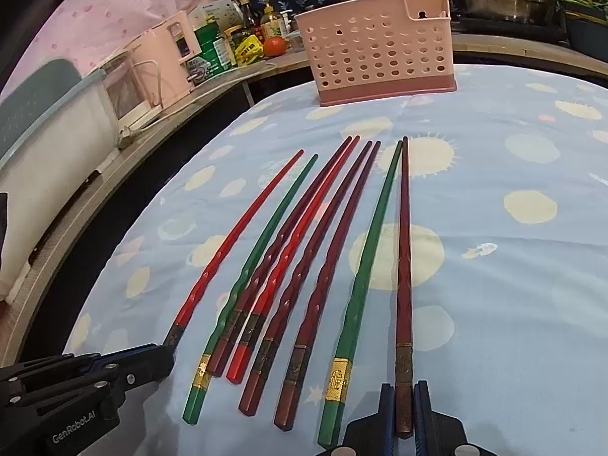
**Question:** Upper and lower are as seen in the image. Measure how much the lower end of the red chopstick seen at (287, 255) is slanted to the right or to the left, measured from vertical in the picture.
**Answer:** 27° left

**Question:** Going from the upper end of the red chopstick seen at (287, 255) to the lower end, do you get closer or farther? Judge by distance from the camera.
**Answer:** closer

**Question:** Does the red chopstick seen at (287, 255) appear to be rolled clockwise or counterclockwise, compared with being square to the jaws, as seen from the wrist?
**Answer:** CW

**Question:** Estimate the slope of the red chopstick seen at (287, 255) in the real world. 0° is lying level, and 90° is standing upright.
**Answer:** 0°

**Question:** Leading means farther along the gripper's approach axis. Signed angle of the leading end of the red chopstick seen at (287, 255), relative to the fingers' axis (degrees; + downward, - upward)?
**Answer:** -45

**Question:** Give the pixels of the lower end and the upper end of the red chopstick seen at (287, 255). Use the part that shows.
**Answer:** (232, 382) and (358, 136)

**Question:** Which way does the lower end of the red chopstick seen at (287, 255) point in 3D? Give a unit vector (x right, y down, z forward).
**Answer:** [-0.37, 0.69, -0.63]

